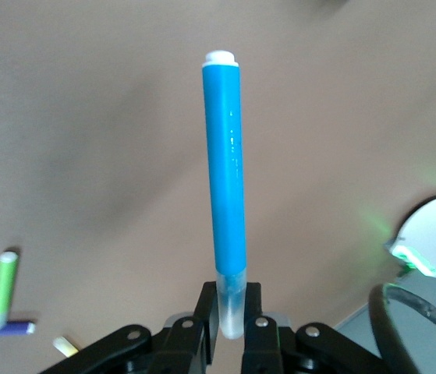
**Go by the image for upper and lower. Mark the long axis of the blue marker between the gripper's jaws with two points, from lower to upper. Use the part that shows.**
(233, 338) and (220, 50)

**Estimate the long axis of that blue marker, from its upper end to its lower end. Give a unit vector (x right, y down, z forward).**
x=0.05, y=0.95, z=0.32

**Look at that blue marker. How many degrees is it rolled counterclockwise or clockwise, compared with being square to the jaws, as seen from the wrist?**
0°

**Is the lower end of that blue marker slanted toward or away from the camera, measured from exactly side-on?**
away from the camera

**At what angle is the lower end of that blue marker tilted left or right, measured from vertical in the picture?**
3° right

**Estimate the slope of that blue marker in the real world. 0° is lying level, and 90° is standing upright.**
17°

